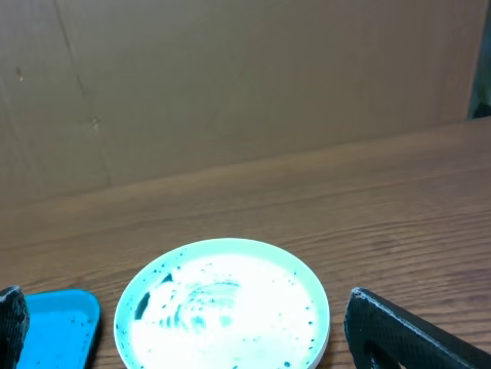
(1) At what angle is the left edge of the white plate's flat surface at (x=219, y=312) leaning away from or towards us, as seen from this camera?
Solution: Away by 8 deg
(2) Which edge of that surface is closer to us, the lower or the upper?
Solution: Lower
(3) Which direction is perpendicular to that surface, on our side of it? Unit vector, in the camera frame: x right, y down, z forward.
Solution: (-0.08, -0.88, -0.47)
